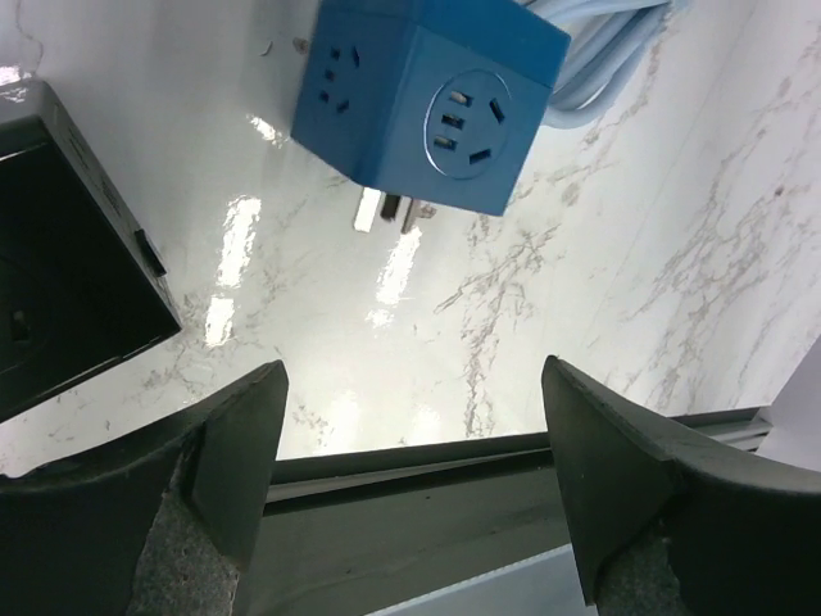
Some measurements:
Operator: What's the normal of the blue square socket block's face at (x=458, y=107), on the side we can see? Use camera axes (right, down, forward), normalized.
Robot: (0.51, 0.47, -0.72)
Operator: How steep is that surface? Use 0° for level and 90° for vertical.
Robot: 1°
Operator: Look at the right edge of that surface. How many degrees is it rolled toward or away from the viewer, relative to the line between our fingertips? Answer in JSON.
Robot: {"direction": "away", "degrees": 31}
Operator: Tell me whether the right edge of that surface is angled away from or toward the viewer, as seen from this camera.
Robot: away
